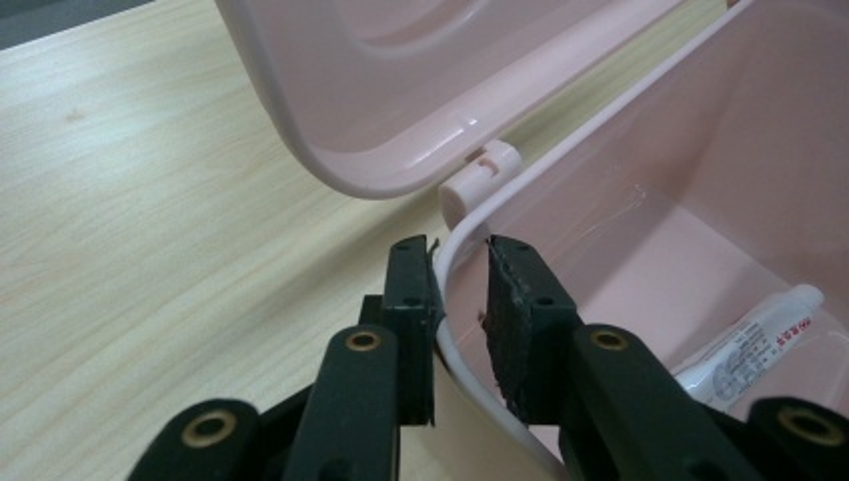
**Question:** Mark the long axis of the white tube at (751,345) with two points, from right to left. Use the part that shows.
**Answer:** (814,288) and (693,397)

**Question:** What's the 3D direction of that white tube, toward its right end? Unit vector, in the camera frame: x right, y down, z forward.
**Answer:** [0.83, -0.45, 0.33]

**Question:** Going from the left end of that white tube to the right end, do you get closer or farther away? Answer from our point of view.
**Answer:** Farther away

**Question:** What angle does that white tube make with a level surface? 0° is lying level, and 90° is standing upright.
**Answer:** 2 deg

